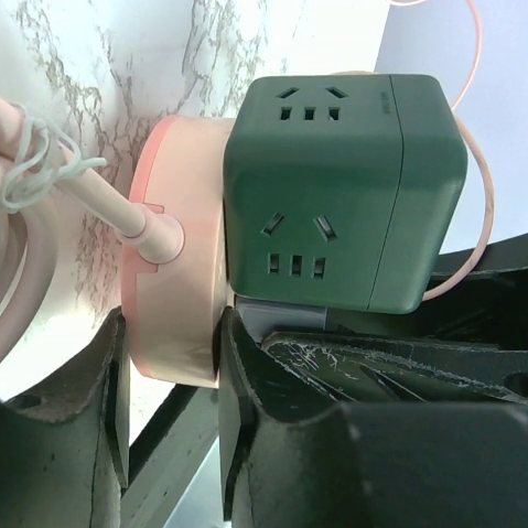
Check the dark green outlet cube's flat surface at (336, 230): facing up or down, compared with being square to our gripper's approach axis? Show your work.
Normal (right, down, forward): [-0.09, 0.64, -0.77]
Fingers: [-0.12, -0.77, 0.63]
Result: Up

